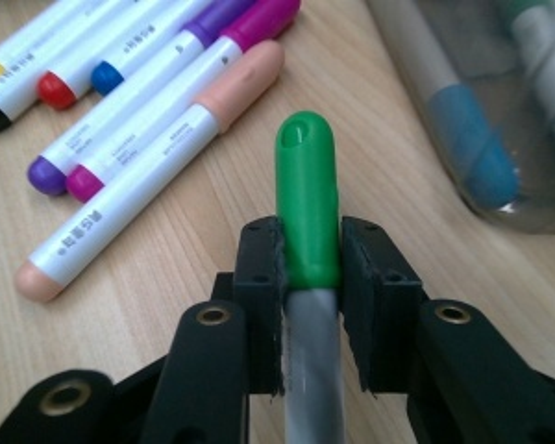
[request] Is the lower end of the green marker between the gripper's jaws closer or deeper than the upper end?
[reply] Closer
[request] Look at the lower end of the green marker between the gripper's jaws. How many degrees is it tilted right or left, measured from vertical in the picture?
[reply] 4° right
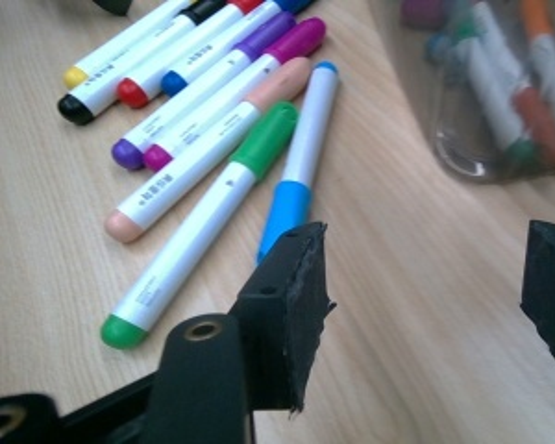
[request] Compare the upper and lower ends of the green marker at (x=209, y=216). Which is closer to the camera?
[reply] Lower
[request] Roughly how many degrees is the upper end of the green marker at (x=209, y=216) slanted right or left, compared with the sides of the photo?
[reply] 37° right
